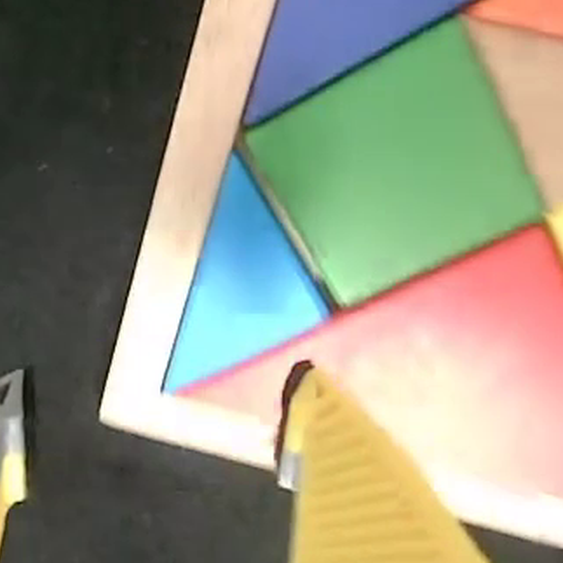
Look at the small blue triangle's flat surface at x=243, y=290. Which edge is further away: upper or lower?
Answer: Lower.
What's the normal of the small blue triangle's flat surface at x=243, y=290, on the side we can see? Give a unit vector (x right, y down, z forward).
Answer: [0.03, 0.38, -0.92]
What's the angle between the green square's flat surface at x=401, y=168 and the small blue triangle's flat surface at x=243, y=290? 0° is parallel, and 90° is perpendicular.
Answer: 2°.
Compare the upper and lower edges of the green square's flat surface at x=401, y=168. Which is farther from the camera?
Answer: Lower.
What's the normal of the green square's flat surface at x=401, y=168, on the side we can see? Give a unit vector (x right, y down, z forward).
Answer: [0.04, 0.41, -0.91]
